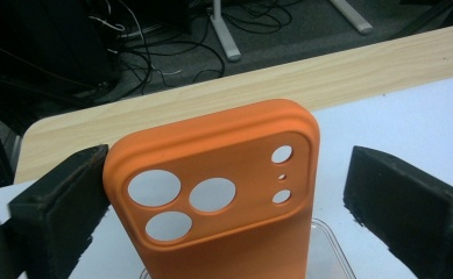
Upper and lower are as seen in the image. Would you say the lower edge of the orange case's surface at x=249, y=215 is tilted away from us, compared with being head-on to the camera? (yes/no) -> yes
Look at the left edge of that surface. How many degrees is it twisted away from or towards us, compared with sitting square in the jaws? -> towards us by 10°
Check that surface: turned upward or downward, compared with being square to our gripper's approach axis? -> downward
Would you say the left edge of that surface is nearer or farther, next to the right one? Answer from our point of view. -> nearer
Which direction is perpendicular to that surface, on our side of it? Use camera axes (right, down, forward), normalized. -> x=0.24, y=0.50, z=-0.83
